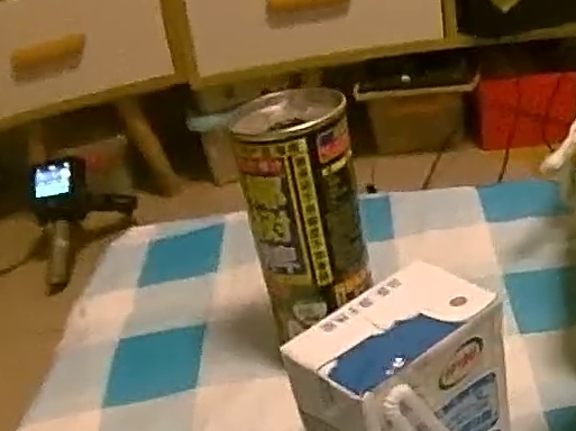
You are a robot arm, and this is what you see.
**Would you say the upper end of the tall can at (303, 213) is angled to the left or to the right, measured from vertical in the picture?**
to the left

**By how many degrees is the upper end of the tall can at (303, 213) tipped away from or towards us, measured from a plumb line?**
4 degrees away from us

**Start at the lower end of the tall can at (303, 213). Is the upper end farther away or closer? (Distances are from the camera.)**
closer

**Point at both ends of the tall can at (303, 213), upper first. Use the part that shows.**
(286, 90) and (324, 335)

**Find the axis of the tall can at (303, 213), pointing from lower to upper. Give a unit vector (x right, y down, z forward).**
(-0.16, -0.90, -0.40)

